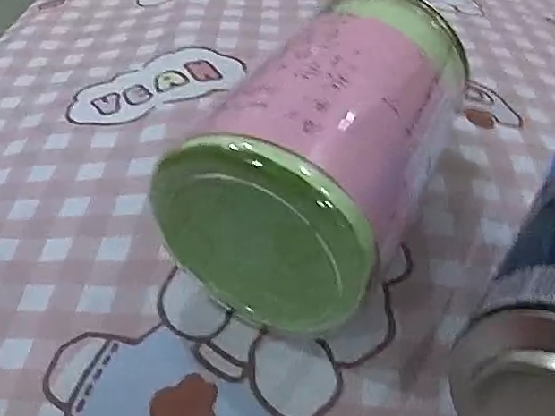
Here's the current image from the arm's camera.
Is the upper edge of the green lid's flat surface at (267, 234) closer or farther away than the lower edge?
Closer.

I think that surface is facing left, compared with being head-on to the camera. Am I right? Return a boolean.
True

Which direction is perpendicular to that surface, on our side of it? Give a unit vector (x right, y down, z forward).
x=-0.40, y=0.59, z=-0.70

